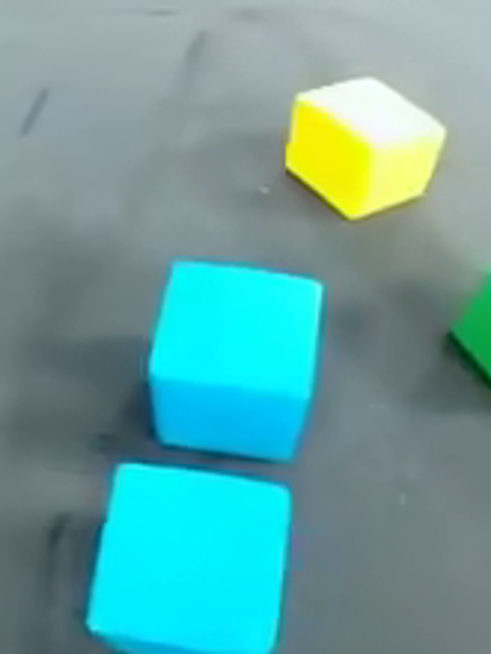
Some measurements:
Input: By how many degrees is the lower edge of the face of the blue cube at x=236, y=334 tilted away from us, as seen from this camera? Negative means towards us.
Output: -35
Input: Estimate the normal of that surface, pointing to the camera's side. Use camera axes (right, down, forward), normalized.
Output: (0.09, -0.57, -0.81)
